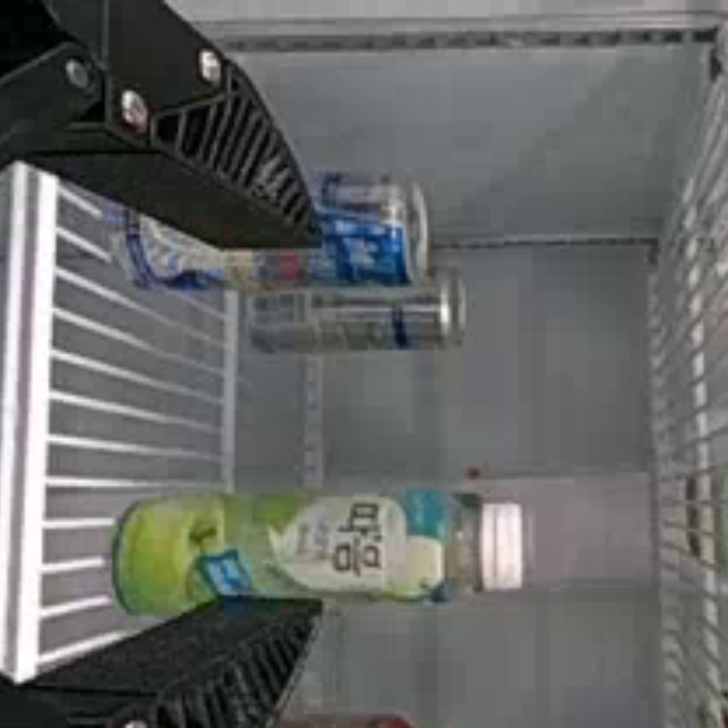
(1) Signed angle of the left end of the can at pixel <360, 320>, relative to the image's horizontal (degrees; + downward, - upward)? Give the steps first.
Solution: Ends: left <248, 326>; right <465, 315>
Result: 3
